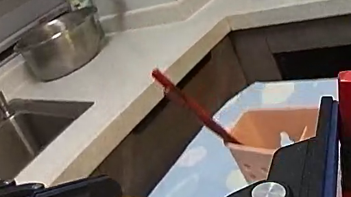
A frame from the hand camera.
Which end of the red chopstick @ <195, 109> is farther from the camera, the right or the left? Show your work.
Ends: left <153, 70>; right <238, 146>
Axis, right to left (right, down, forward): [-0.72, -0.63, -0.31]
Result: the right end
